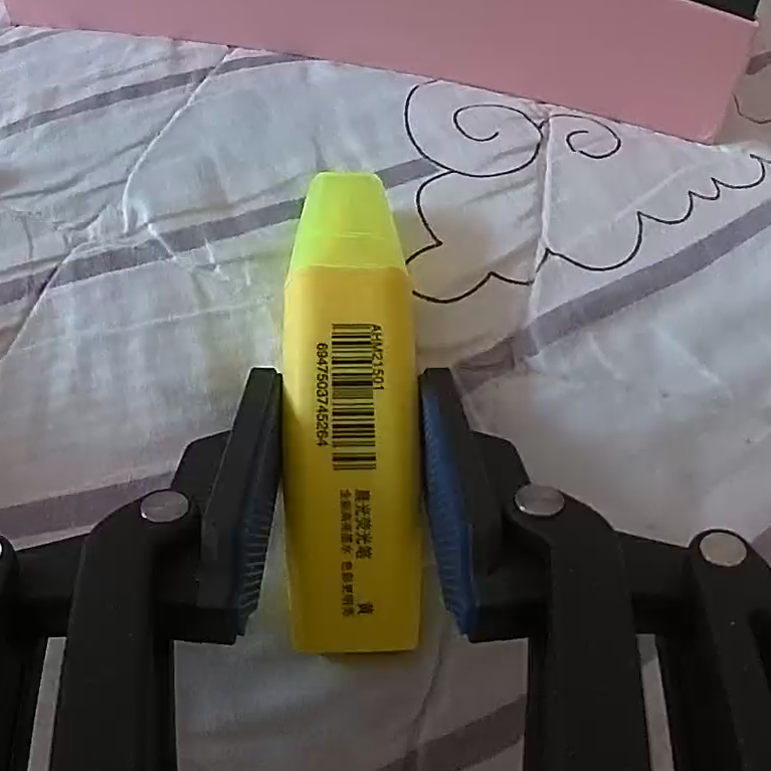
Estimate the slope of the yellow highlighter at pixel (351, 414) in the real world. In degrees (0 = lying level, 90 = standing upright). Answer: 7 degrees.
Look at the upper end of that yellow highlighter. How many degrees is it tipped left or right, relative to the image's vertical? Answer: 0 degrees.
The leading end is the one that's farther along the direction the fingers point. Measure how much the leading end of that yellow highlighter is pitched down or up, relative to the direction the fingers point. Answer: 42 degrees up.
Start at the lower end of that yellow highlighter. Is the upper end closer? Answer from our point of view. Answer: Nope.
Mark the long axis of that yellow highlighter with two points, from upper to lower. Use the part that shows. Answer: (351, 172) and (350, 653)
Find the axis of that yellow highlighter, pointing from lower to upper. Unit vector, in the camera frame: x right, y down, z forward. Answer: (-0.03, -0.94, 0.34)
